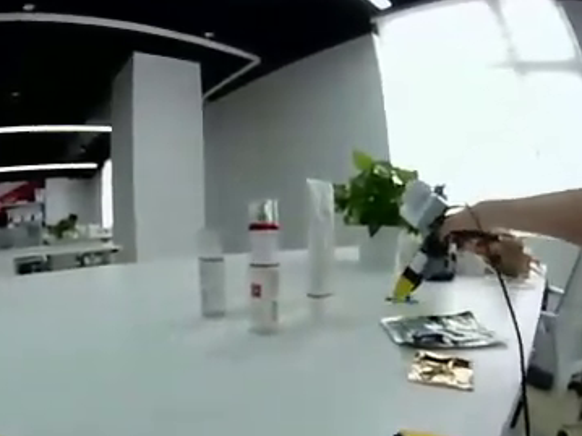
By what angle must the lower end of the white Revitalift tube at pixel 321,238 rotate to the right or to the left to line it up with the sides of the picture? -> Turn it 1° right
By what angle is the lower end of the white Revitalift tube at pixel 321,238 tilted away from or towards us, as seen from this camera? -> 1° towards
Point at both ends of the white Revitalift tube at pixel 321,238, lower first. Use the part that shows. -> 319,298 and 321,179
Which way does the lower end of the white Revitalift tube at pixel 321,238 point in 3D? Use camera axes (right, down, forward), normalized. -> x=-0.02, y=1.00, z=-0.07
